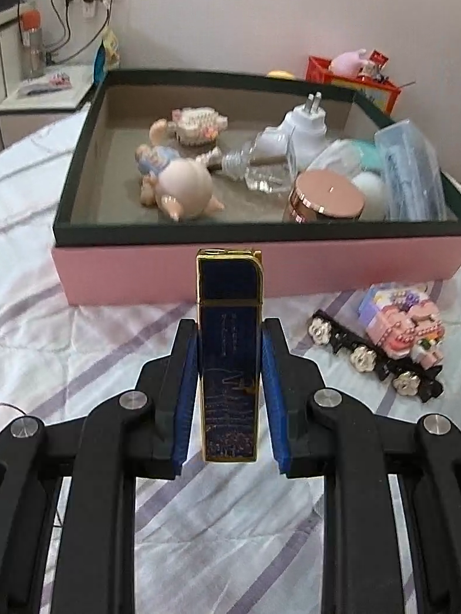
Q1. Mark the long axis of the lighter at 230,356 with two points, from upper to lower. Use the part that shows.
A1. 228,249 and 232,462

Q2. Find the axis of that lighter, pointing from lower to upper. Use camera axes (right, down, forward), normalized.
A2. [-0.02, -0.98, -0.20]

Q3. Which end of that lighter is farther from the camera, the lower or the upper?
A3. lower

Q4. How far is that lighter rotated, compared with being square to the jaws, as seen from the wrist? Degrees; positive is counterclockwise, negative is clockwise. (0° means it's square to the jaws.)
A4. 2

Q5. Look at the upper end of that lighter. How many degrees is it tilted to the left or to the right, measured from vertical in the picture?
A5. left by 1°

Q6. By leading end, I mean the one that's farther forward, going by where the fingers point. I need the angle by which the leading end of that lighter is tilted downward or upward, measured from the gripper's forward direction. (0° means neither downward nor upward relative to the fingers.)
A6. up by 75°

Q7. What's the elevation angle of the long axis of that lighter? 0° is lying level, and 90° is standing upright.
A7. 46°

